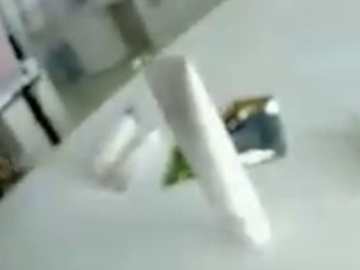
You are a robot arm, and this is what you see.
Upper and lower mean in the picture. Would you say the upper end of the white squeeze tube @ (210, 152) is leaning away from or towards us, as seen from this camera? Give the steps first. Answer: Ends: upper (159, 58); lower (263, 246)
Axis, lower to upper (right, down, forward): [-0.45, -0.78, -0.43]
Result: Towards us.
